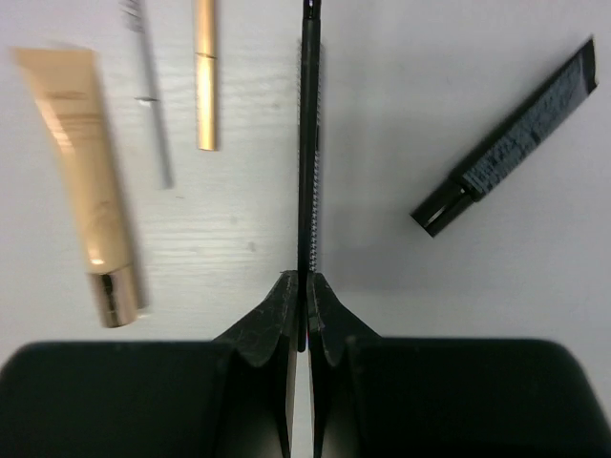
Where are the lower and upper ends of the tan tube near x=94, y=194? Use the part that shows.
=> x=128, y=323 and x=57, y=47
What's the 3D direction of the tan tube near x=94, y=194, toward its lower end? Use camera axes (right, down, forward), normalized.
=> [0.12, 0.96, 0.24]
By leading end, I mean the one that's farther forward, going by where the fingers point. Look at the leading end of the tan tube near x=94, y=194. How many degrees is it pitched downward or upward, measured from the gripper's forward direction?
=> Up by 55 deg.
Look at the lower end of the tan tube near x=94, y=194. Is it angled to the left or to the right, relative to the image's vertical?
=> Right.
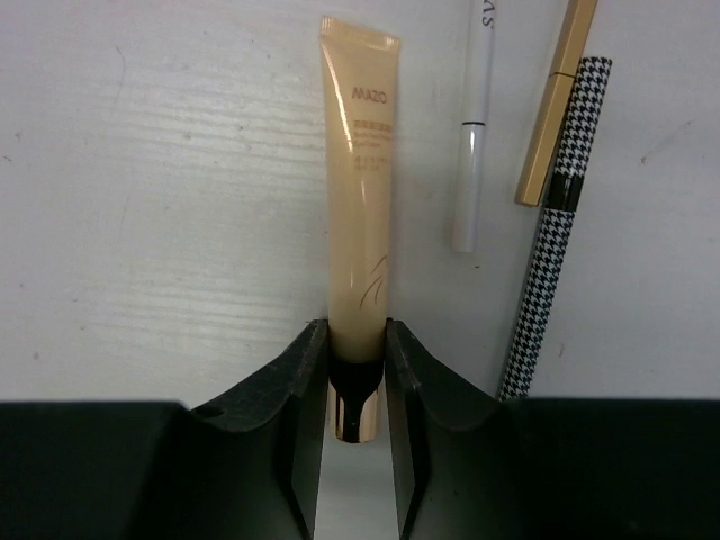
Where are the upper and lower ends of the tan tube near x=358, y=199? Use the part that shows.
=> x=361, y=17 and x=356, y=362
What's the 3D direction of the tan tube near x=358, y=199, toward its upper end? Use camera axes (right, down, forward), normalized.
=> [0.01, -0.99, -0.12]
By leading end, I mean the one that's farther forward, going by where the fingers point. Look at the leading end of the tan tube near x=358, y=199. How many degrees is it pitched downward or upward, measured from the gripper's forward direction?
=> Up by 48 deg.
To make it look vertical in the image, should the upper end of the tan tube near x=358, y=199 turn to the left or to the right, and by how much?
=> Turn it left by 1 deg.
